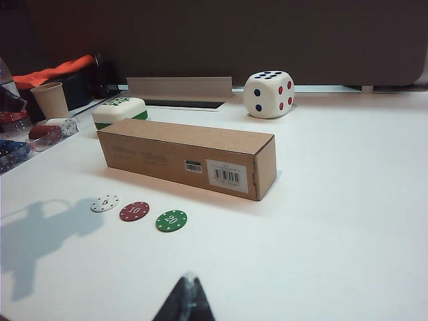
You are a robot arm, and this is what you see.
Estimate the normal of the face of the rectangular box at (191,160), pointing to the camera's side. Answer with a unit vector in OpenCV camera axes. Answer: (-0.55, 0.41, -0.73)
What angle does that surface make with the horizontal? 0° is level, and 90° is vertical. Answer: 87 degrees.
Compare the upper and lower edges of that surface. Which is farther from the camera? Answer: The lower edge.
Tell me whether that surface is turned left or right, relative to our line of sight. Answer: Left.
